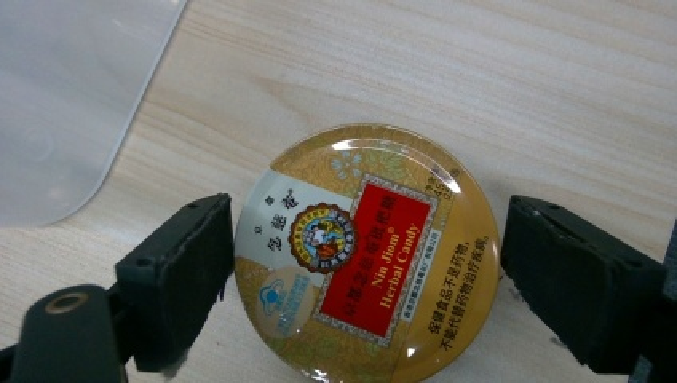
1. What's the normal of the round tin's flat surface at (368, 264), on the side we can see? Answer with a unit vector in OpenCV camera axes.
[-0.04, -0.10, -0.99]
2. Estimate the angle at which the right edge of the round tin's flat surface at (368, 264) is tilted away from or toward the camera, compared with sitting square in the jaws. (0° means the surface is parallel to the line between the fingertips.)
toward the camera by 3°
